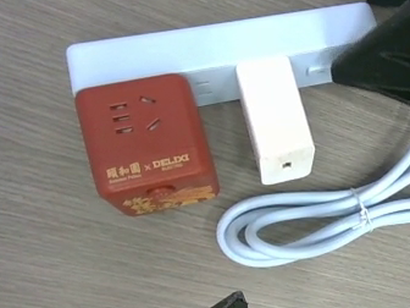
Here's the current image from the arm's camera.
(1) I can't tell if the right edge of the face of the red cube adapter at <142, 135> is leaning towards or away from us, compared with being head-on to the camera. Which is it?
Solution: towards us
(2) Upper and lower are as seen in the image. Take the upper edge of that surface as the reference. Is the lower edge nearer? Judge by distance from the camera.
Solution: yes
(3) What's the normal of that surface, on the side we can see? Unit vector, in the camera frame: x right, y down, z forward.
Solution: (-0.08, -0.34, -0.94)
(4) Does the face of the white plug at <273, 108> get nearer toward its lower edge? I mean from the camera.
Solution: yes
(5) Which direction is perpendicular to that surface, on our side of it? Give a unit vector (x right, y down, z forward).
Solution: (-0.08, -0.37, -0.93)
